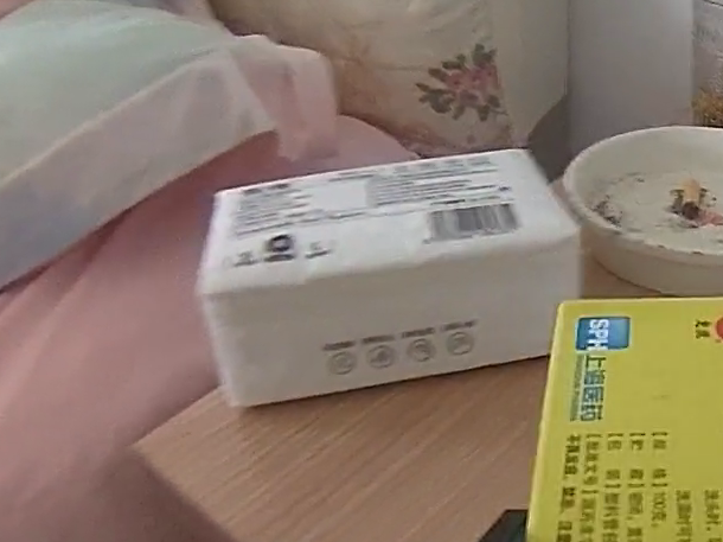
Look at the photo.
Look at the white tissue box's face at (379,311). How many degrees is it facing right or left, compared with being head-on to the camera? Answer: 6° right.
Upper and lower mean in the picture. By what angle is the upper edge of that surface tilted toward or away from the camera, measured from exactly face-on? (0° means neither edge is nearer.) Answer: 29° toward.
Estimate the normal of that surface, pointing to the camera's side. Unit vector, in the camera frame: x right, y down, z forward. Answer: x=0.07, y=0.45, z=-0.89
